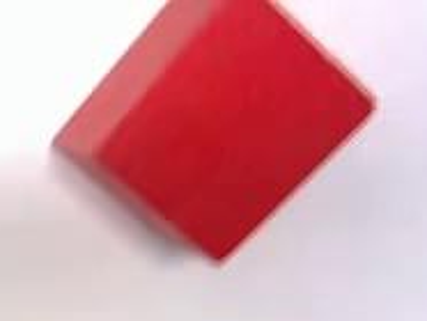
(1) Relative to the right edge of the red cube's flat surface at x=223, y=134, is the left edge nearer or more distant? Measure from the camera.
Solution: Nearer
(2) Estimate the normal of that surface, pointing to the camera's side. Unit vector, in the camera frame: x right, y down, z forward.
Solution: x=0.34, y=0.09, z=-0.93
